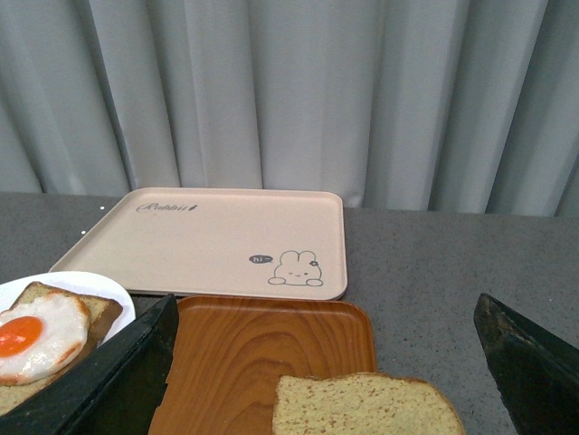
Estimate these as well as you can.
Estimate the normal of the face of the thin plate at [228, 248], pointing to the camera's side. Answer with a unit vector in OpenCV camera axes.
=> x=-0.02, y=-0.84, z=-0.54
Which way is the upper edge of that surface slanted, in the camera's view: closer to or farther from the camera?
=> Farther from the camera
